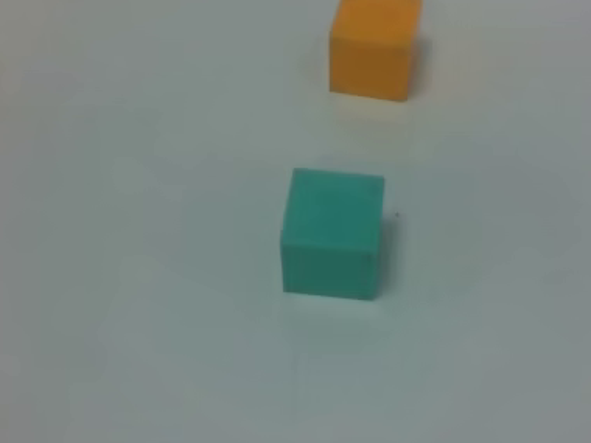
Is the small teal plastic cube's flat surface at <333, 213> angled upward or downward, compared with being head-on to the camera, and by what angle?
37 degrees up
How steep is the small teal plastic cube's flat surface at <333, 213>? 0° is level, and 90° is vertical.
3 degrees
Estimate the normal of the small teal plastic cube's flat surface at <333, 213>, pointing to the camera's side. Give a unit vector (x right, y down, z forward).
[0.00, -0.59, -0.81]
